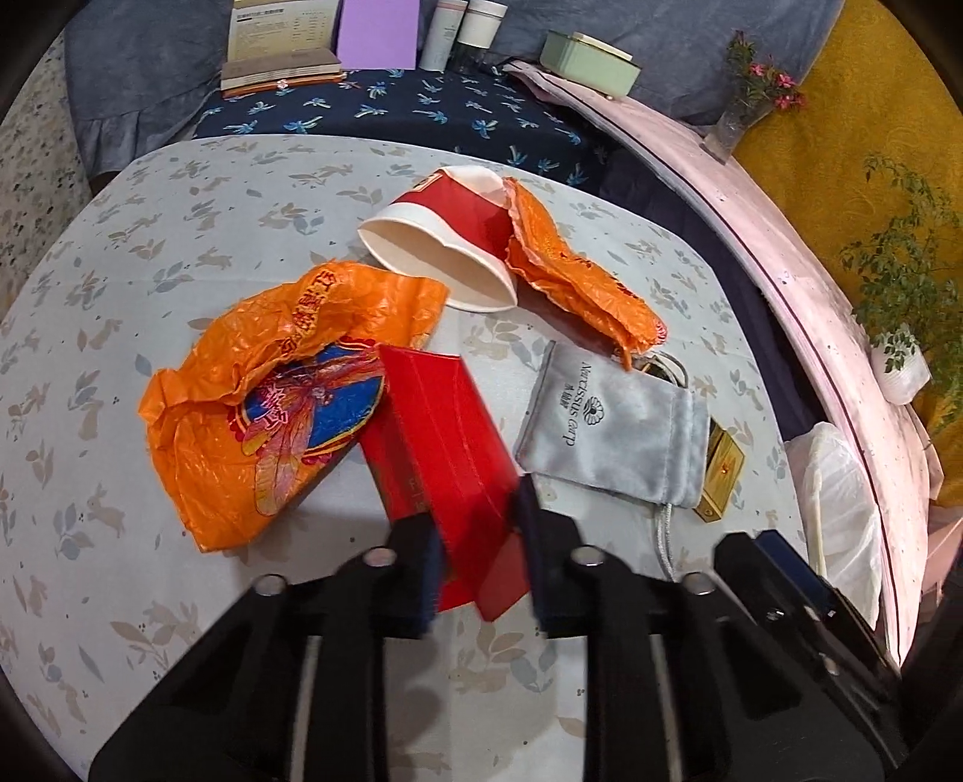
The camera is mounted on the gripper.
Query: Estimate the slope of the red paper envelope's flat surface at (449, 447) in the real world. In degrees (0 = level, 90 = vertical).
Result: 16°
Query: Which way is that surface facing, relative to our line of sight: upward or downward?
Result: up
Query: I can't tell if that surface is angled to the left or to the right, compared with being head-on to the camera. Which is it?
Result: right
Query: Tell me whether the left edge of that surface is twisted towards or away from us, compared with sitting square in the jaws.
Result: towards
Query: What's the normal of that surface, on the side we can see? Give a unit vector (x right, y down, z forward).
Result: x=0.52, y=-0.47, z=-0.71
